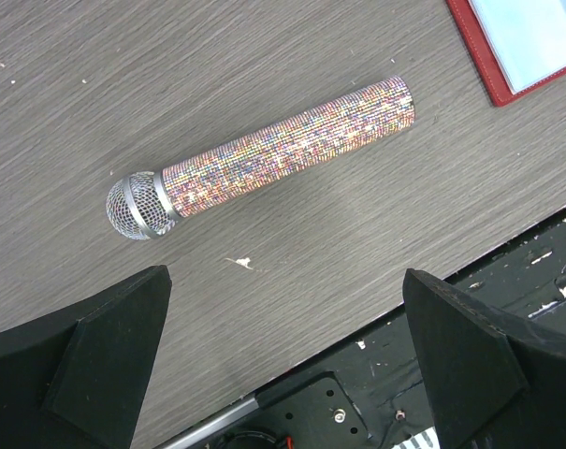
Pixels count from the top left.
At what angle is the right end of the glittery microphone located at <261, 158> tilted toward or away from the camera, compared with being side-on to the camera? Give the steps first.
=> Ends: right <411, 98>; left <109, 220>
Axis, left to right (right, down, forward): [0.93, -0.37, -0.03]
Result: Toward the camera by 1°.
